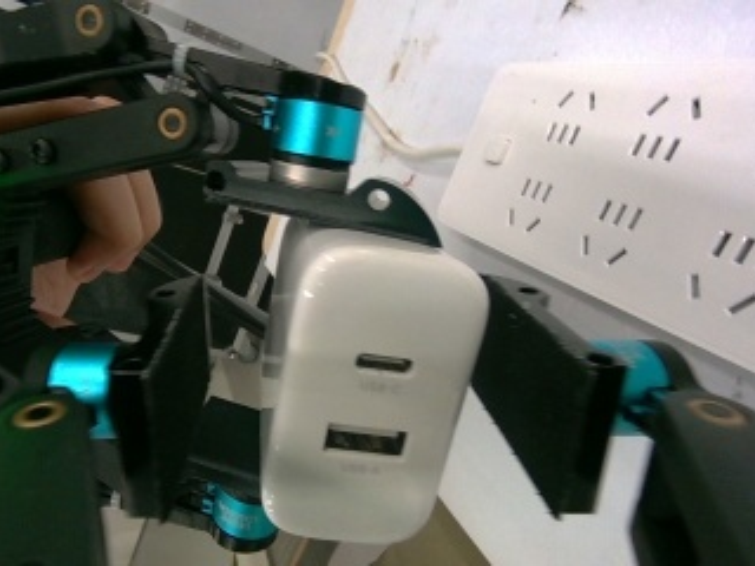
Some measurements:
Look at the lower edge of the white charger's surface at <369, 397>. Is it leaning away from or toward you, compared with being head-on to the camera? away
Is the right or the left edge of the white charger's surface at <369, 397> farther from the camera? right
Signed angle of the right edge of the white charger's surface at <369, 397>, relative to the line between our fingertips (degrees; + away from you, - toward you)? -1
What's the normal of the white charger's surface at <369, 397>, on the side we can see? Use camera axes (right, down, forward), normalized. [0.16, 0.26, -0.95]
